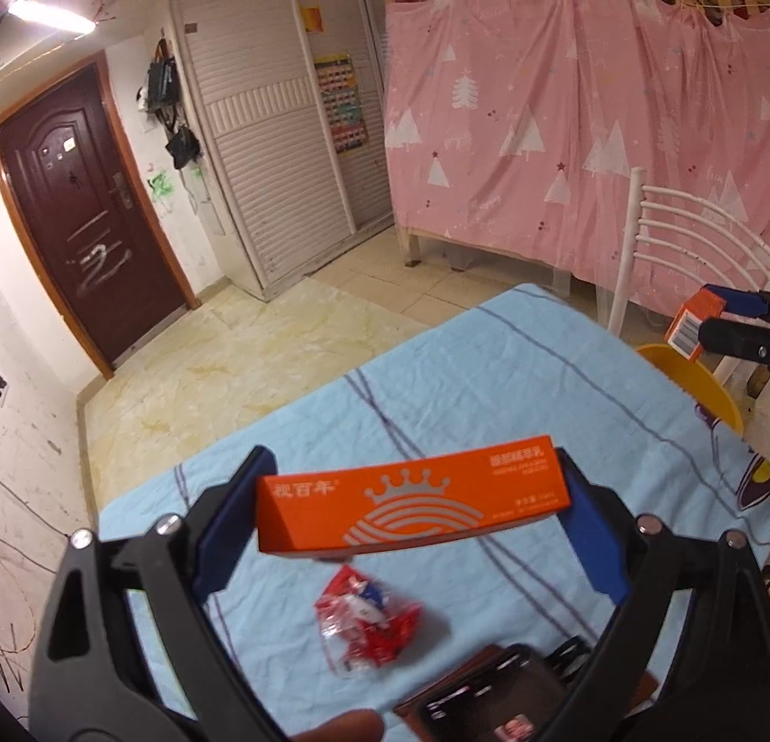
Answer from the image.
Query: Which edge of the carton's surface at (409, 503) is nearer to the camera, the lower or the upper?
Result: The lower edge.
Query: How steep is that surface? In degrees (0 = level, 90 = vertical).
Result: 15°.
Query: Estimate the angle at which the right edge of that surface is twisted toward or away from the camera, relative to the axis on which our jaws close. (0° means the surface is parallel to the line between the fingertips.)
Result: 2° toward the camera.
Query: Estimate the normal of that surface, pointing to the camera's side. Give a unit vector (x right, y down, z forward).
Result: [-0.08, -0.54, -0.84]
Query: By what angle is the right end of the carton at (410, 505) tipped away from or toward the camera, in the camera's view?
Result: 1° away from the camera.
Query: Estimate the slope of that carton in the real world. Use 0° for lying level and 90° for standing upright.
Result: 5°.
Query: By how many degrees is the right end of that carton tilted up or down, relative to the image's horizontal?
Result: 10° up.
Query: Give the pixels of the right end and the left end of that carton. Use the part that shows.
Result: (562, 468) and (255, 522)
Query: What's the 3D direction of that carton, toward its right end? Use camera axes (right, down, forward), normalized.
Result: [0.99, -0.16, 0.01]
